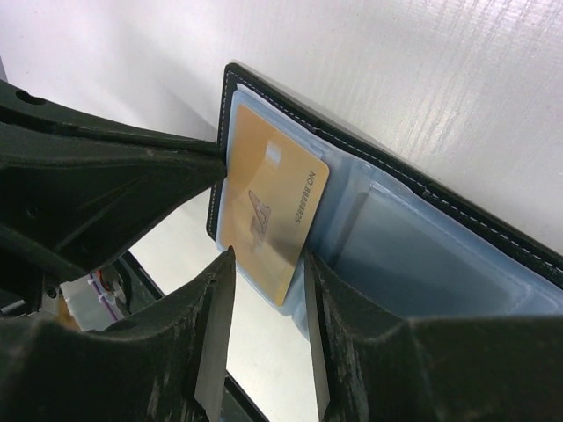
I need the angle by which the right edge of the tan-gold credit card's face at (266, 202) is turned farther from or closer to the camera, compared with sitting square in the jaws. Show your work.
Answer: Normal (right, down, forward): (-0.71, 0.29, -0.64)
Line between the fingertips: (1.00, -0.01, -0.01)
Result: closer to the camera by 45°
